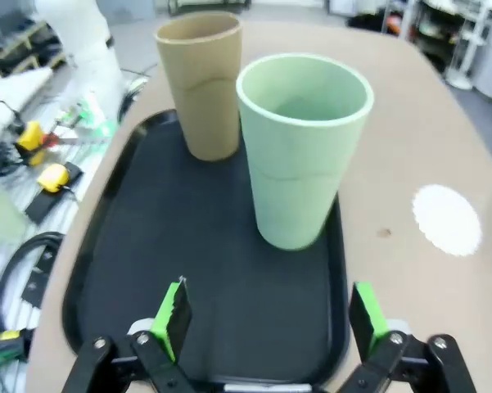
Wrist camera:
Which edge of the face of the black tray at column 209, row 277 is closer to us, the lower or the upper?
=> Lower.
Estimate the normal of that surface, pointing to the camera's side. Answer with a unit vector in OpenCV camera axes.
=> [-0.04, -0.61, -0.79]
